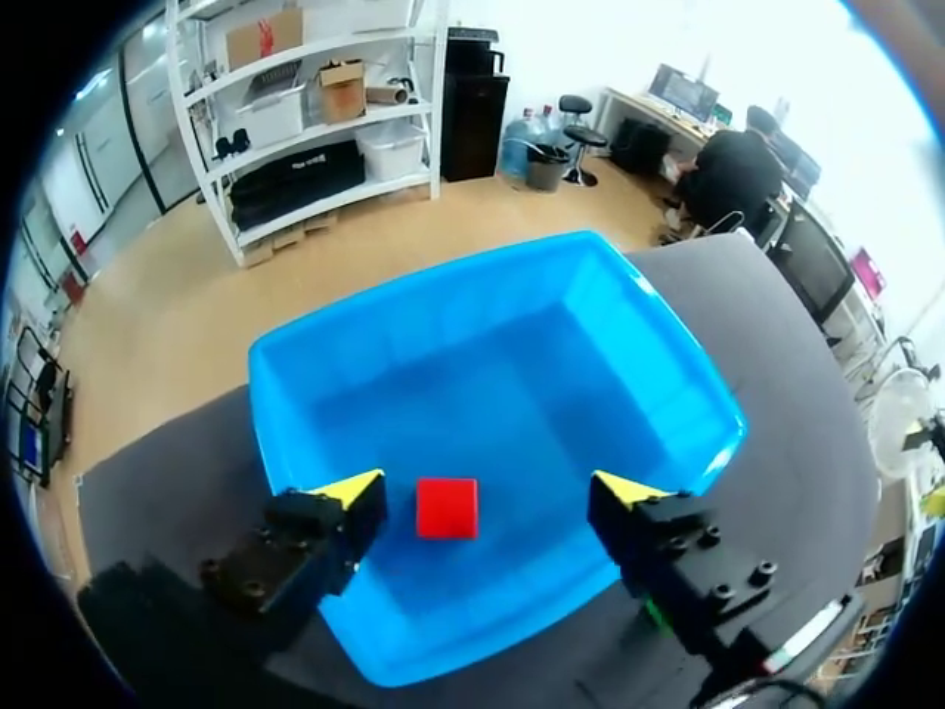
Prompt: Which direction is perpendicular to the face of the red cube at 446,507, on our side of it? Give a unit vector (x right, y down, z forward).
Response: [0.07, -0.52, -0.85]

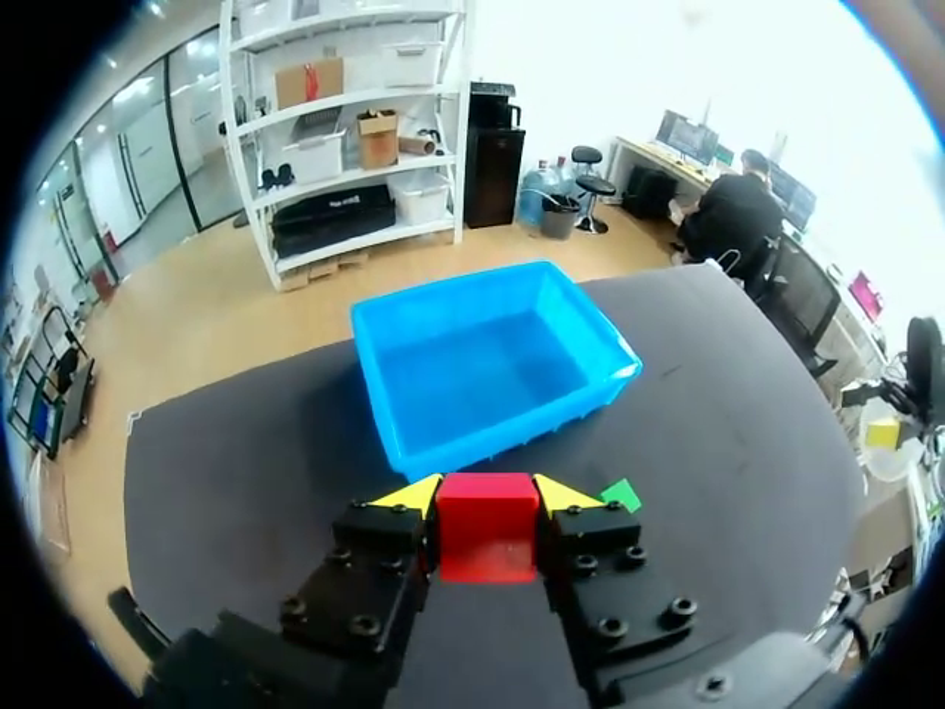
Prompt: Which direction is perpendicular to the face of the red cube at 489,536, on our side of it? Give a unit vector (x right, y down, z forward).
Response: [-0.04, -0.16, -0.99]

